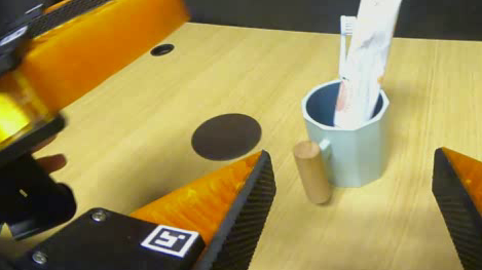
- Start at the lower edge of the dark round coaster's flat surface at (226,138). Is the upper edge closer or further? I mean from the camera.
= Further.
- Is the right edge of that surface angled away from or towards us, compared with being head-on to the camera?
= Towards us.
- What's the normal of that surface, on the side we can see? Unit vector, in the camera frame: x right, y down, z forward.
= x=-0.28, y=-0.68, z=-0.68
